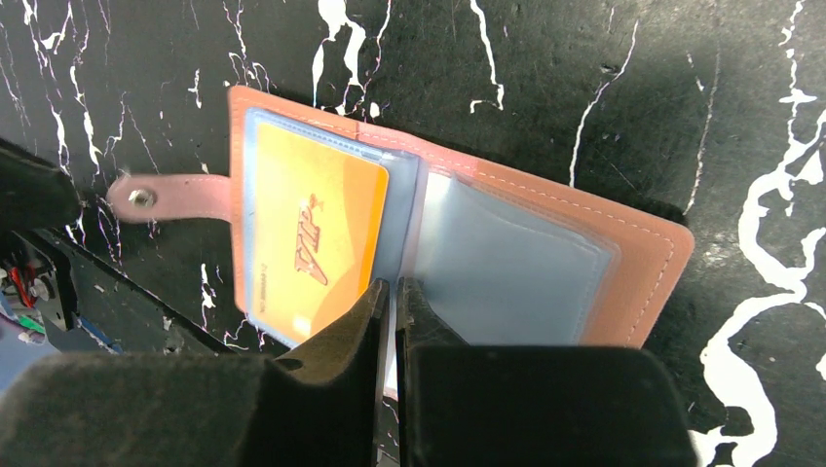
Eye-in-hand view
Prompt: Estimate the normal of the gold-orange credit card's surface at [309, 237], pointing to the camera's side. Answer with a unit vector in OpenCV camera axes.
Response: x=-0.52, y=0.24, z=-0.82

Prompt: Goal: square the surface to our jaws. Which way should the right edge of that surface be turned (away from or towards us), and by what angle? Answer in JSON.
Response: {"turn": "away", "degrees": 32}

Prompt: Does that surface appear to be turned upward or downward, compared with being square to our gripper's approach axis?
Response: up

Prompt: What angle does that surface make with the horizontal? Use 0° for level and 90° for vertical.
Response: 4 deg

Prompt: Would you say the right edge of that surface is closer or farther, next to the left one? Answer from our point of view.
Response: closer

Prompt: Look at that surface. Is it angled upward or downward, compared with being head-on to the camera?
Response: down

